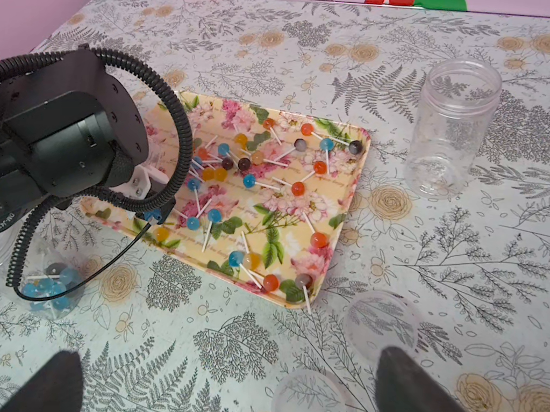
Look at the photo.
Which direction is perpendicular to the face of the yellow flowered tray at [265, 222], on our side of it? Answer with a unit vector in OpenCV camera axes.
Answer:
[-0.11, -0.55, -0.83]
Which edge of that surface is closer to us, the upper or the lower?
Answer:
the lower edge
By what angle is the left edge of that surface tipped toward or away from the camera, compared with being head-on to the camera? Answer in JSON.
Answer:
{"direction": "away", "degrees": 8}
